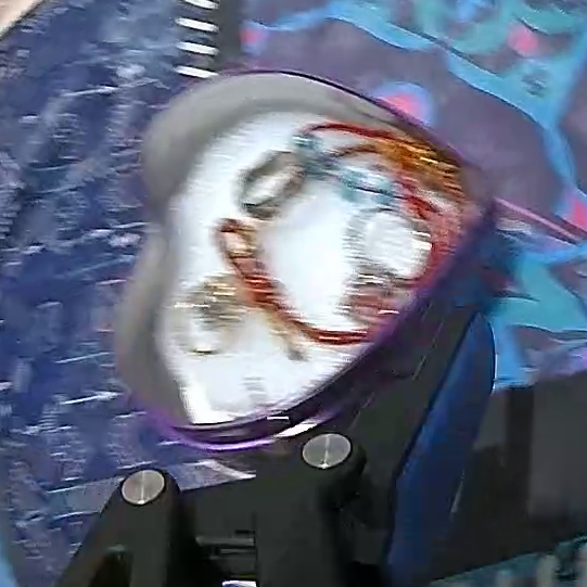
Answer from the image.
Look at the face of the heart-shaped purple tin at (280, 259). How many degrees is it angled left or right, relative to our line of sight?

Left by 22°.

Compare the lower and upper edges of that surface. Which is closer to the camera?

Lower.

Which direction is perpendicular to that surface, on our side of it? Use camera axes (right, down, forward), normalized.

[-0.32, -0.42, -0.85]

